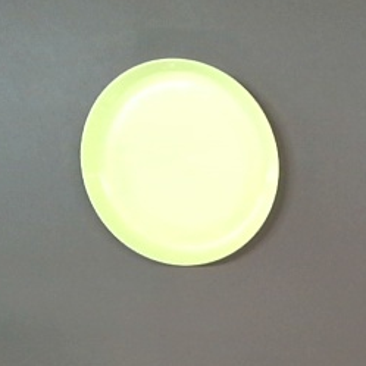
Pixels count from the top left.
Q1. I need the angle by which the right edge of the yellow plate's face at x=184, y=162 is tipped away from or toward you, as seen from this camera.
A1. toward me by 13°

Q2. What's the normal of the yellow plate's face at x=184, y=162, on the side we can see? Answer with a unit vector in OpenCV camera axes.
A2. [-0.23, 0.02, -0.97]

